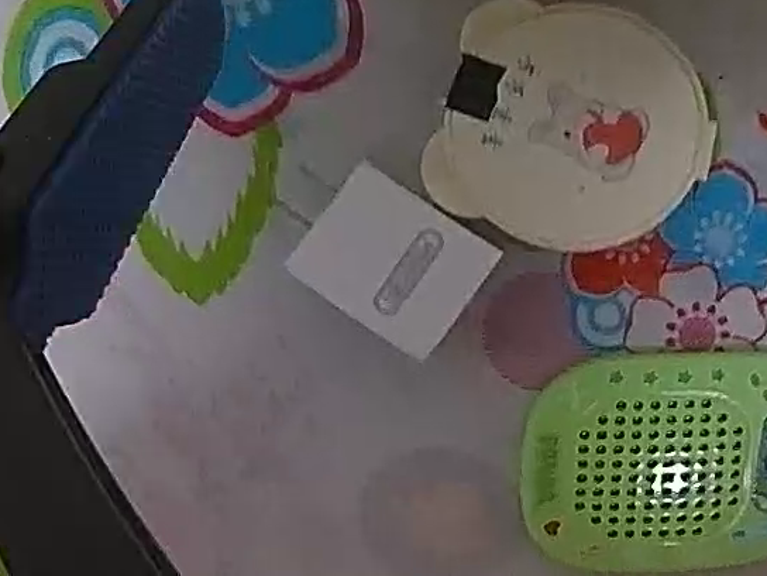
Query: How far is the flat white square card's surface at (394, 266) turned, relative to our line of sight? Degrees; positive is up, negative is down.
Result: -2
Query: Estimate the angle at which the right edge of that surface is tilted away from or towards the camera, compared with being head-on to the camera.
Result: Towards by 8°.
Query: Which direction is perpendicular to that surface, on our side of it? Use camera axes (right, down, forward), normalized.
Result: [-0.15, 0.05, -0.99]
